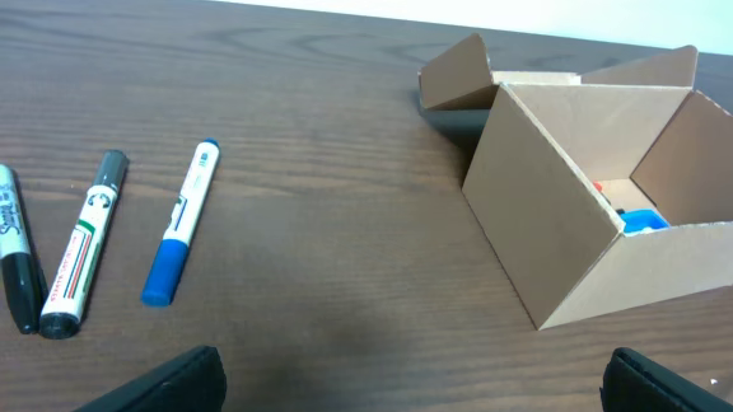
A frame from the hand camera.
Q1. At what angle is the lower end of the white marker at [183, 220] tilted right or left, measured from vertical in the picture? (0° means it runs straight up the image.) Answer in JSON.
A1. {"direction": "left", "degrees": 19}

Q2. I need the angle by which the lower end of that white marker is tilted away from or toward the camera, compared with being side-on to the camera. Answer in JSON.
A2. {"direction": "toward", "degrees": 40}

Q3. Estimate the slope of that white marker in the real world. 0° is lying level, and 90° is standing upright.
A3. 2°.

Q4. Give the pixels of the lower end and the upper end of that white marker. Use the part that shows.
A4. [153, 305] and [211, 139]

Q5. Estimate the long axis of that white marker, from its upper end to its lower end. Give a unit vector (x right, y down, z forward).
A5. (0.02, 0.73, -0.69)

